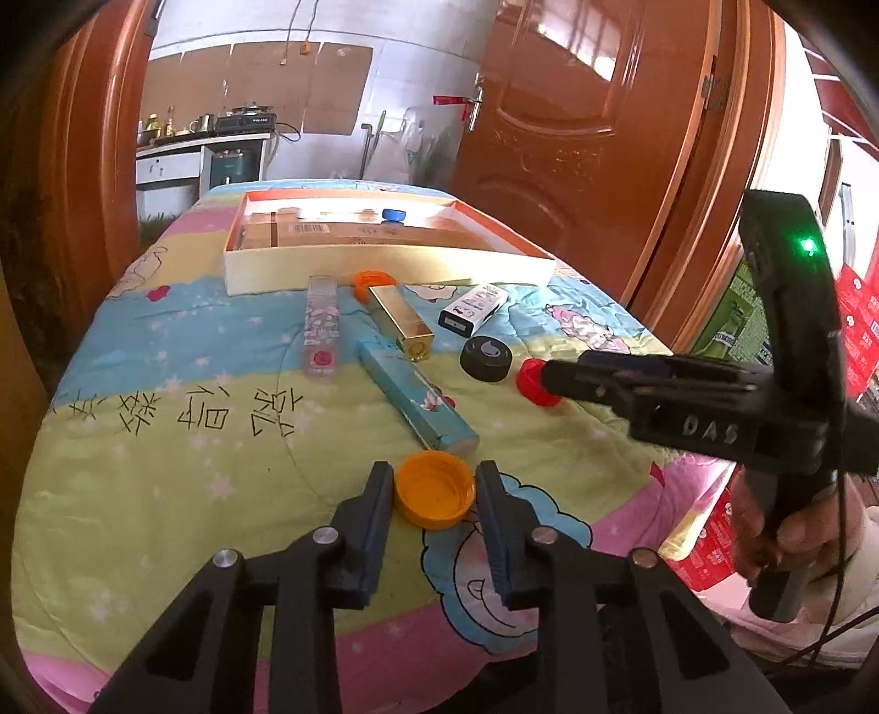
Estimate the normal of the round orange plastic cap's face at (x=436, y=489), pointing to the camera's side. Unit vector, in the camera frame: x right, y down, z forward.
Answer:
(0.18, -0.60, -0.78)
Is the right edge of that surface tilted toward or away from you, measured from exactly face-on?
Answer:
Away from me.
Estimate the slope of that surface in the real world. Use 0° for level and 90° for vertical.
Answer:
16 degrees.
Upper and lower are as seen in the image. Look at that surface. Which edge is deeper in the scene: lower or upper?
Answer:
The upper edge.
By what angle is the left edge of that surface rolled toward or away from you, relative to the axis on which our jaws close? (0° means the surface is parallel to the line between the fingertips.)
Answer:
9 degrees toward me.
